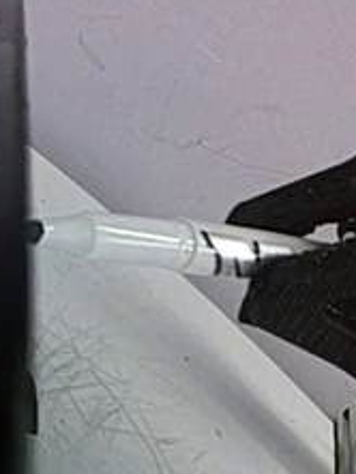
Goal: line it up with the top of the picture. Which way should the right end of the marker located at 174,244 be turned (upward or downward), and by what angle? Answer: turn it upward by 4°
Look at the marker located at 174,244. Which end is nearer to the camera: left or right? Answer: the left end
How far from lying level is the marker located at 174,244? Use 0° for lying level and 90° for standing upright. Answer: 20°
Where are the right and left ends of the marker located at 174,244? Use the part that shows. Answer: 322,257 and 26,238
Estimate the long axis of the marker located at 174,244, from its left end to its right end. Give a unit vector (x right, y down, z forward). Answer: x=0.82, y=0.05, z=0.57
